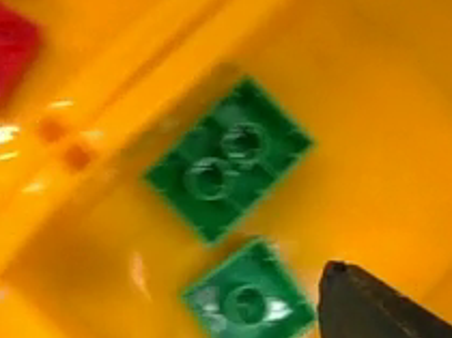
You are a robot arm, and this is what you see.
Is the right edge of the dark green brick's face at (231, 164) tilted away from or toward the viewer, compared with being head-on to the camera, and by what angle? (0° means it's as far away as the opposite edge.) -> away from the viewer by 8°
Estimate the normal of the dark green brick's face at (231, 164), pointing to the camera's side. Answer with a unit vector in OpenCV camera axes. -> [0.13, -0.06, -0.99]
